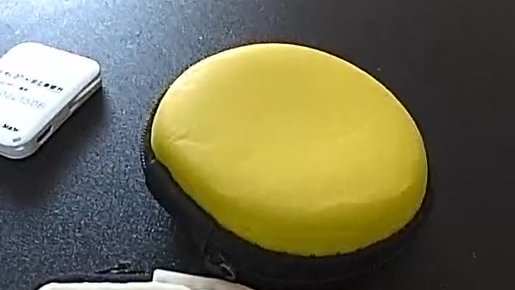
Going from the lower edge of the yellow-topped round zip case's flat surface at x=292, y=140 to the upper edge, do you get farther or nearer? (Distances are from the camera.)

Farther

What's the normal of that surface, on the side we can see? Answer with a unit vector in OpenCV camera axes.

x=0.07, y=-0.67, z=-0.74

